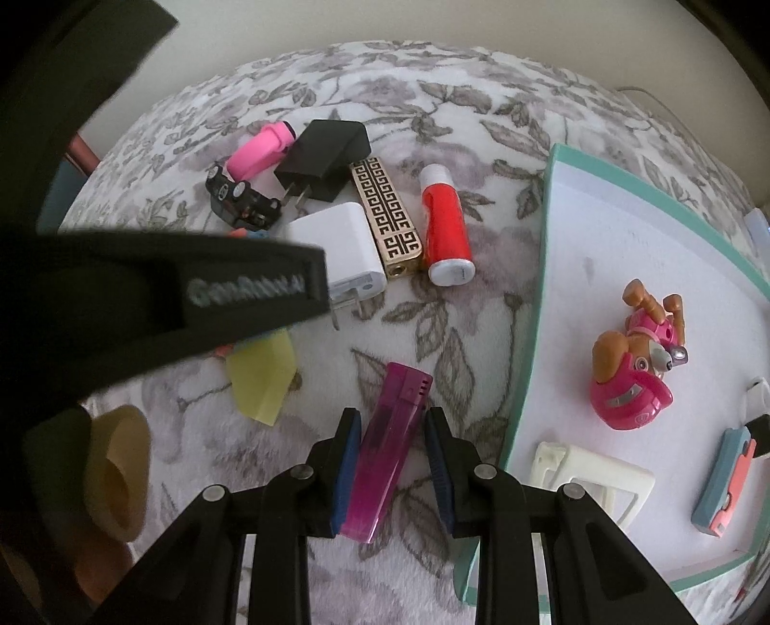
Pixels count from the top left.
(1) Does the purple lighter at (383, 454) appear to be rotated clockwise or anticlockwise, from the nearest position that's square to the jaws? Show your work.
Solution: Ends: upper (411, 367); lower (354, 540)
Axis, lower to upper (right, down, forward): x=0.30, y=-0.92, z=0.26
Fingers: x=0.02, y=-0.17, z=0.99
Result: clockwise
